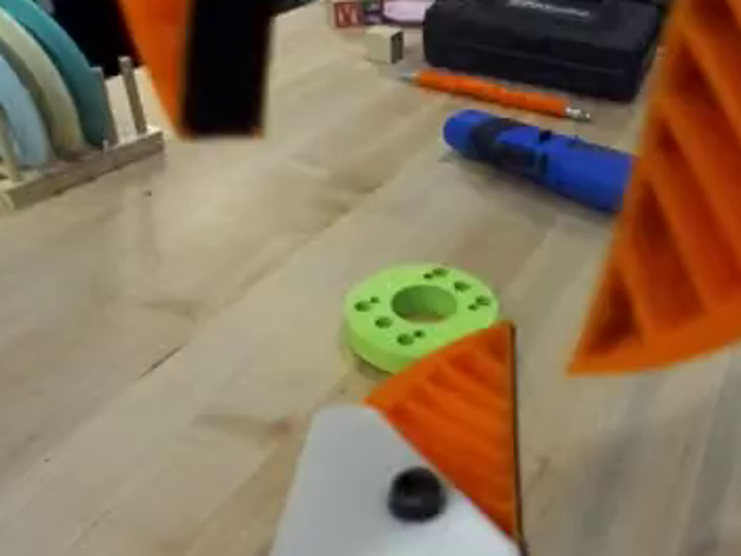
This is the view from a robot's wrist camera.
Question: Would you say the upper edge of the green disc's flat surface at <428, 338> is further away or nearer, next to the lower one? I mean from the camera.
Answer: further away

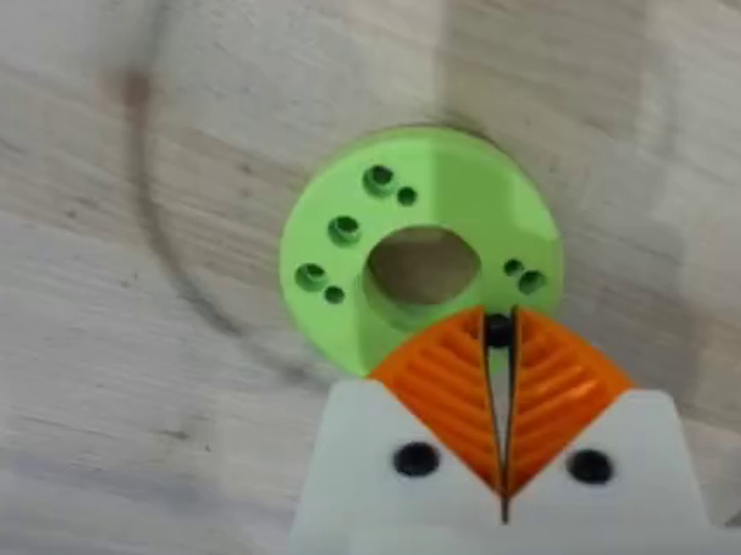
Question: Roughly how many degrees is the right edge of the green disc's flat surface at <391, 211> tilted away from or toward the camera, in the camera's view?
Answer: 4 degrees toward

